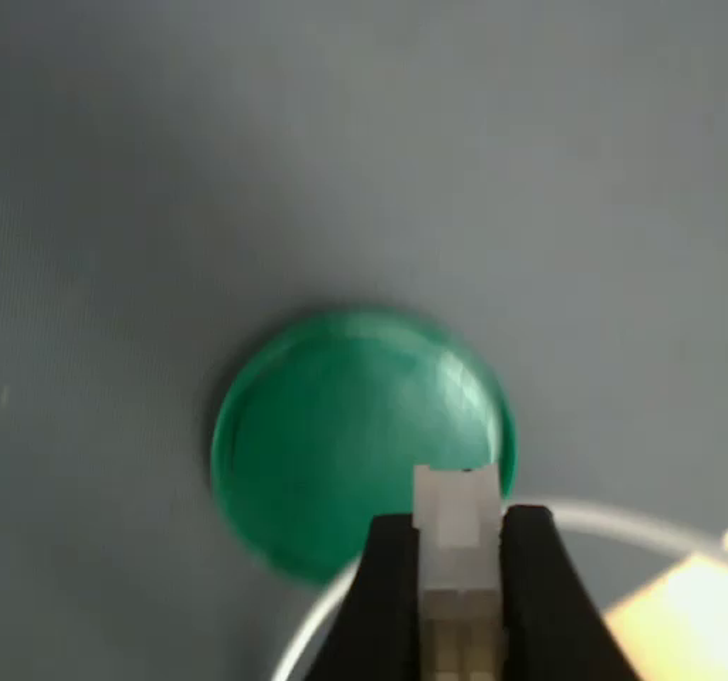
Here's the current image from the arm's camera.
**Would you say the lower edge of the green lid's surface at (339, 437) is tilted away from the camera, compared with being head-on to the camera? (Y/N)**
Y

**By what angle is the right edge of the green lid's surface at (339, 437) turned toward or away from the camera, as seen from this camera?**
toward by 1°

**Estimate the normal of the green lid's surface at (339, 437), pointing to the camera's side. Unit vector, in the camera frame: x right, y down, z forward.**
[0.01, 0.25, -0.97]

